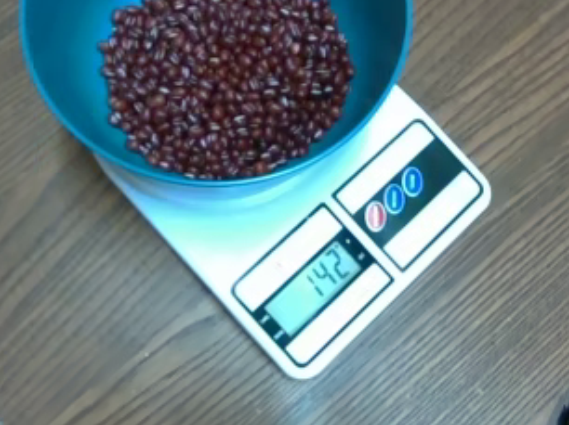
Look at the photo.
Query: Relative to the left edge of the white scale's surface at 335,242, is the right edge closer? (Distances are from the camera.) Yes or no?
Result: no
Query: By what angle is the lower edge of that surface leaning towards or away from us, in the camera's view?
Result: towards by 8°
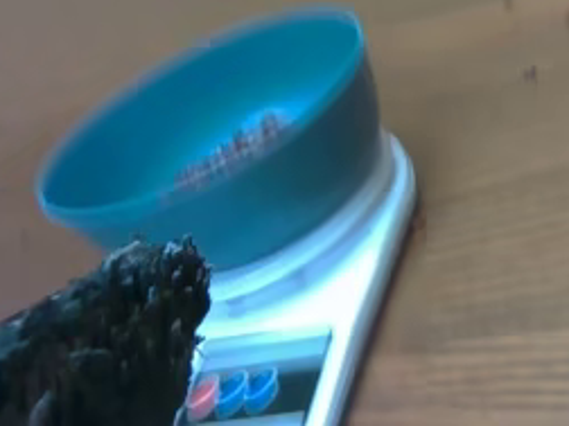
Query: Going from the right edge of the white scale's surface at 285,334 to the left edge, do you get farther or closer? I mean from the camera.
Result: farther
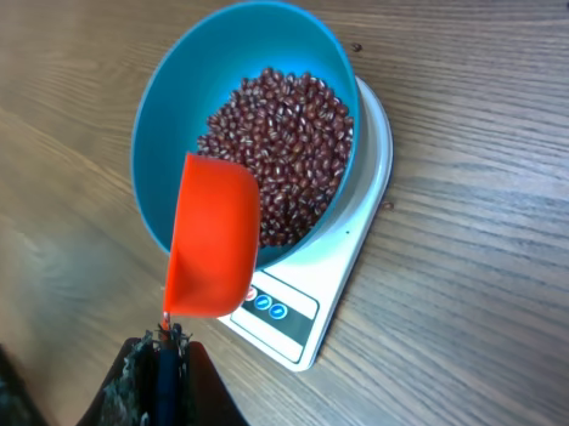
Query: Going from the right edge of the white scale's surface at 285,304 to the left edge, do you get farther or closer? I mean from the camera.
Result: farther
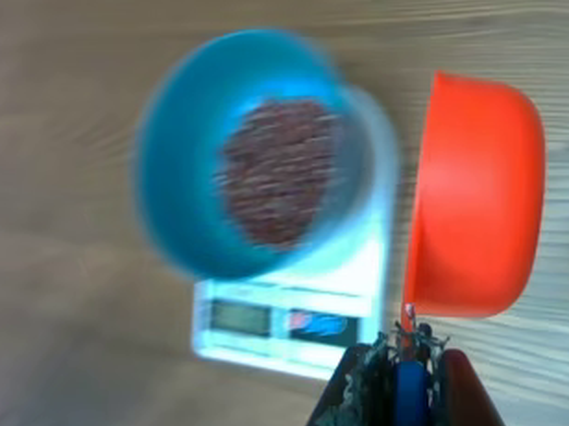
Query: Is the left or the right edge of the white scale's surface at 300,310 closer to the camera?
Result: right
